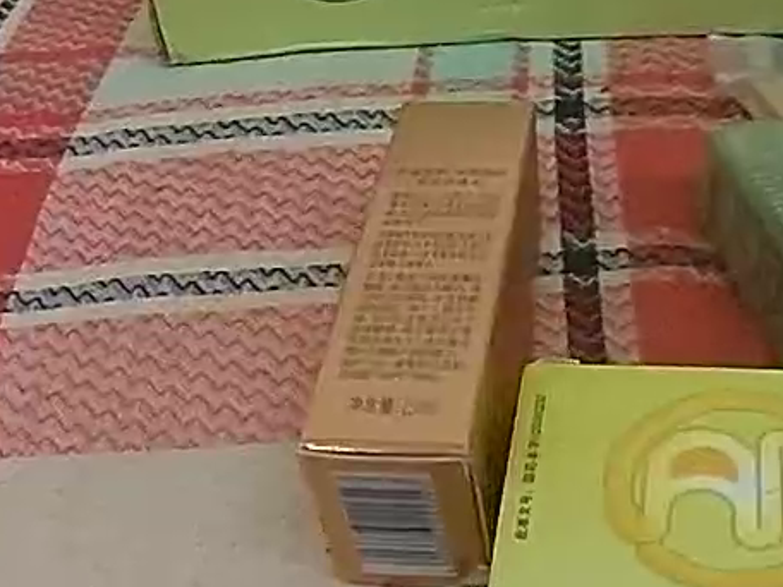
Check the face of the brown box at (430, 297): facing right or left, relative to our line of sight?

left

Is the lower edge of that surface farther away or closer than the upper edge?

closer

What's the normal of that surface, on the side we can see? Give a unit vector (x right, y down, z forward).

(-0.14, -0.74, -0.66)

